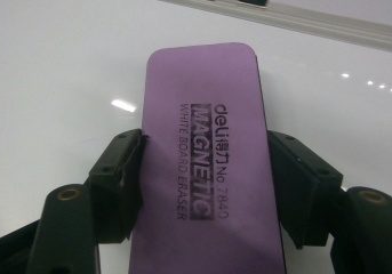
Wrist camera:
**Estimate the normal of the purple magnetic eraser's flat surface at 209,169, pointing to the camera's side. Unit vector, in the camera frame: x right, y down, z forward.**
x=-0.05, y=-0.36, z=-0.93

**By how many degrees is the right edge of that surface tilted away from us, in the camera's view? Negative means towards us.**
0

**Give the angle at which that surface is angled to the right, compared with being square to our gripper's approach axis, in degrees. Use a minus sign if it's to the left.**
-10

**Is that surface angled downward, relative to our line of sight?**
No.

